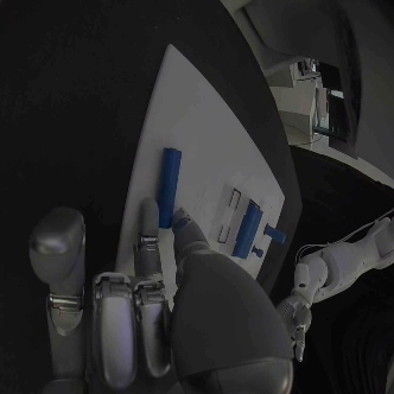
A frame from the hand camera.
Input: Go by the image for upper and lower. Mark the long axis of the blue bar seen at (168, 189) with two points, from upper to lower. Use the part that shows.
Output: (172, 148) and (164, 228)
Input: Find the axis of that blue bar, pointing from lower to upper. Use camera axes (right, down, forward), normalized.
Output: [0.19, -0.97, -0.16]
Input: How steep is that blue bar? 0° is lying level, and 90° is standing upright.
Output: 0°
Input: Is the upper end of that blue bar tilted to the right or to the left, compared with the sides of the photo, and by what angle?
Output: to the right by 6°
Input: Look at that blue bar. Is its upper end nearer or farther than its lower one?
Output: nearer
